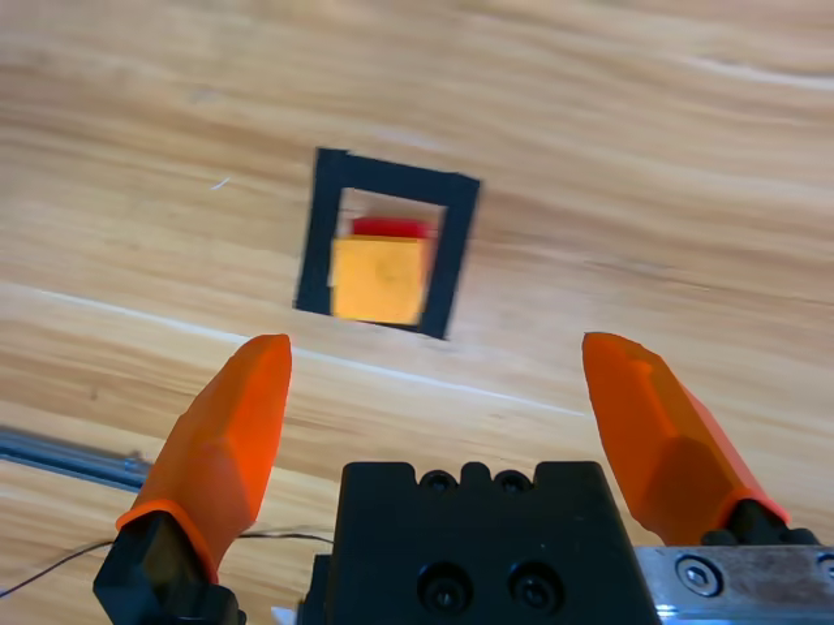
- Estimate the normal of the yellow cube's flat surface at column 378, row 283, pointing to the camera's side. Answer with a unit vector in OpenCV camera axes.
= x=-0.11, y=0.22, z=-0.97
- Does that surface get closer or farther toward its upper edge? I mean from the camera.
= Closer
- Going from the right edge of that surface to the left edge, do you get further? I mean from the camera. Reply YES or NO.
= YES
